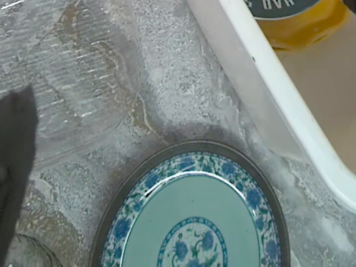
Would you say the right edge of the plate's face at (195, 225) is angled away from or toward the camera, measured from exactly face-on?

Away from the camera.

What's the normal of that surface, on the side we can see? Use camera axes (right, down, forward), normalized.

(0.11, -0.01, -0.99)

